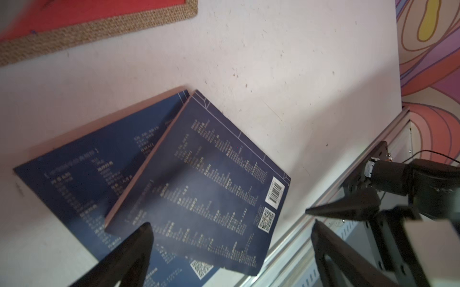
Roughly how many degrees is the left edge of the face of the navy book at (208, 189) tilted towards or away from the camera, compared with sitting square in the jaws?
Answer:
towards by 34°
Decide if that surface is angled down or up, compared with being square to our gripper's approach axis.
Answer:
up
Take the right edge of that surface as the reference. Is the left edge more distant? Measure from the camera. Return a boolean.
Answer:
false
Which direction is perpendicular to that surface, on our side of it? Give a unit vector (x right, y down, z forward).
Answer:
[0.55, 0.06, -0.83]
